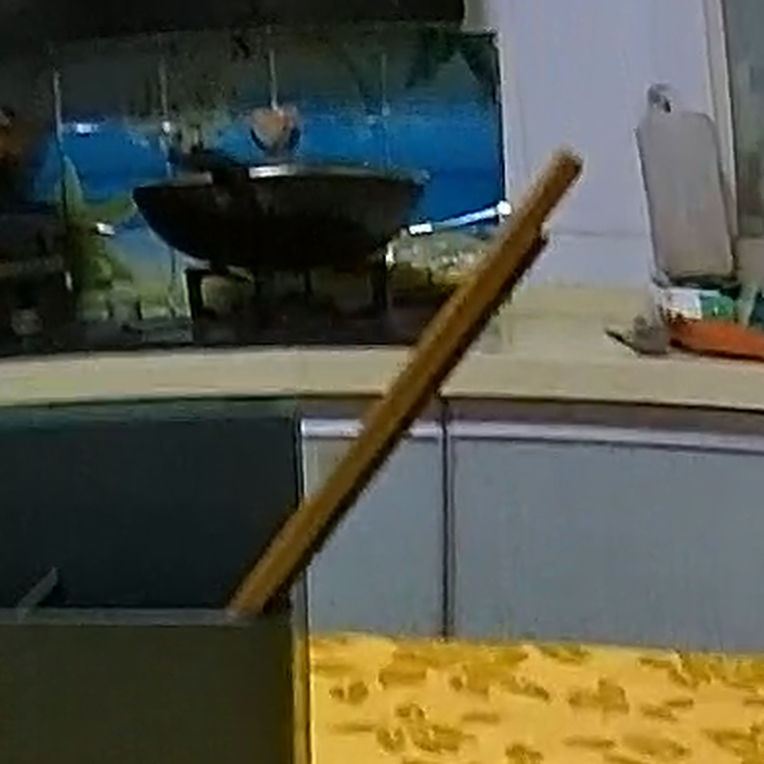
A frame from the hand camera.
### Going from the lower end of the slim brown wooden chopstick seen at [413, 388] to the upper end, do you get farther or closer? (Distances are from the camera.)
Closer

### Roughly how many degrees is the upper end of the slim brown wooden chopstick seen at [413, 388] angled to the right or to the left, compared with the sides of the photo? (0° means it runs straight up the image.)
To the right by 36 deg

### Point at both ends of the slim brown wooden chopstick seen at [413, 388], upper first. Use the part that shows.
[578, 157] and [242, 621]

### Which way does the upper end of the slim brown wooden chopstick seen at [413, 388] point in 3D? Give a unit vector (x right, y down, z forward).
(0.53, -0.75, -0.39)

